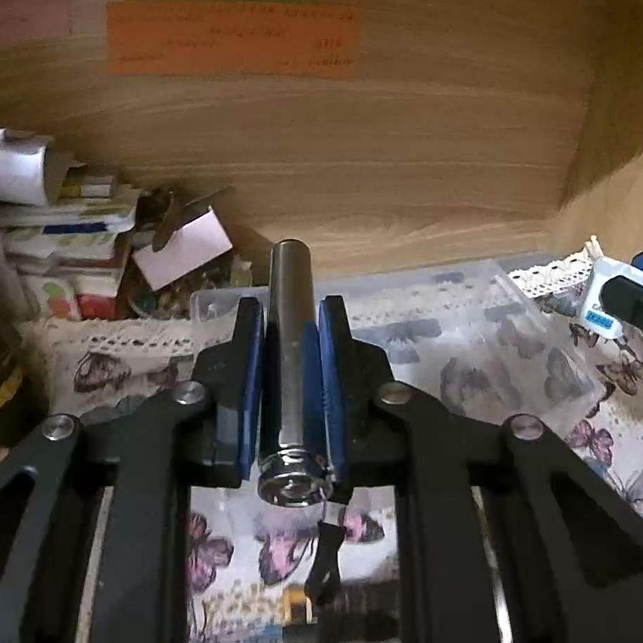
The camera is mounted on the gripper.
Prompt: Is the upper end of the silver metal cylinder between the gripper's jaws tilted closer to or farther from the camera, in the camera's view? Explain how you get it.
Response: Ends: upper (290, 239); lower (291, 506)
Axis, lower to upper (right, down, forward): [-0.06, -0.67, 0.74]
Result: farther

